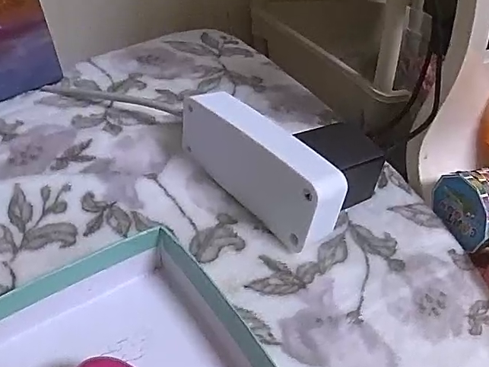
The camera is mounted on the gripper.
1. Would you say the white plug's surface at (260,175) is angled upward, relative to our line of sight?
no
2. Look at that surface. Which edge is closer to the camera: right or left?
the right edge
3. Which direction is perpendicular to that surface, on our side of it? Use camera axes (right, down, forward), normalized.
x=-0.73, y=0.27, z=-0.63
